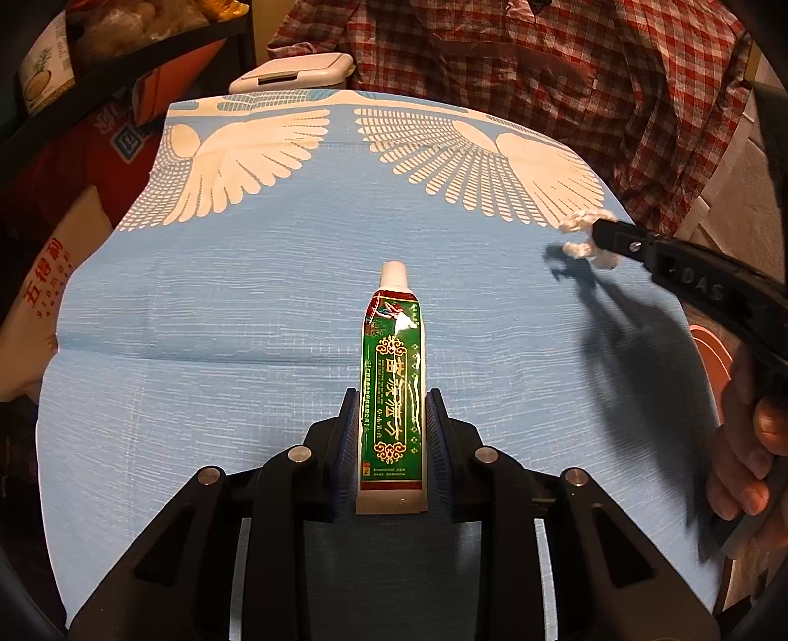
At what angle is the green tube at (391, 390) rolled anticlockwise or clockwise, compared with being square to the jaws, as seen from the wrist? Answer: 2 degrees clockwise
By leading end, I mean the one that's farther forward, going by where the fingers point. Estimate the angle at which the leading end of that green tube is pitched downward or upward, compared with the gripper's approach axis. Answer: 47 degrees upward
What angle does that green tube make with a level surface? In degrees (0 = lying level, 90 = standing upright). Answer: 3 degrees
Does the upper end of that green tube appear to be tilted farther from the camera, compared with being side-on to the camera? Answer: yes
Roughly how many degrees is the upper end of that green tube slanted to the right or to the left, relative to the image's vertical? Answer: 2 degrees to the right
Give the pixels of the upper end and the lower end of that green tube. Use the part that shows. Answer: (395, 262) and (387, 516)
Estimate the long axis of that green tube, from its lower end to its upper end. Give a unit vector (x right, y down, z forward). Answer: (0.03, -0.88, 0.47)
